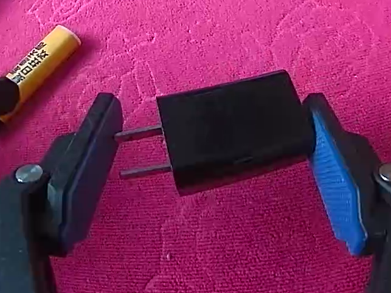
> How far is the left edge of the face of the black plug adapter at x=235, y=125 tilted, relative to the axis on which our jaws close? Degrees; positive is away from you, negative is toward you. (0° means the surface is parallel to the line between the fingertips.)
0
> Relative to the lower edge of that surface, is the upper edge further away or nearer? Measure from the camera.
Further away
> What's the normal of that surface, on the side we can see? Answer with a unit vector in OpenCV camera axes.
[-0.03, -0.30, -0.95]
